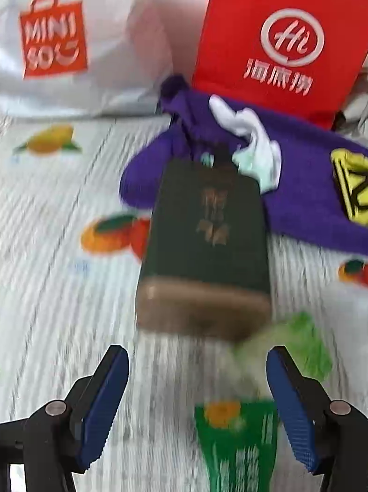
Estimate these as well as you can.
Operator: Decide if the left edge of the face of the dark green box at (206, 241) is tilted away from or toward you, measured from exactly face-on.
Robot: toward
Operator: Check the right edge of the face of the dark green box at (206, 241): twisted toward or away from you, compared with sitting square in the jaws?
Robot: away
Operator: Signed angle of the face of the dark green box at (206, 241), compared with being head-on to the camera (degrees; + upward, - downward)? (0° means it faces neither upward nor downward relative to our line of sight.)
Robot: 37
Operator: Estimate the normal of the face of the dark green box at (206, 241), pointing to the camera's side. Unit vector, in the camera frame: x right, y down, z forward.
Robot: x=0.14, y=-0.58, z=-0.80
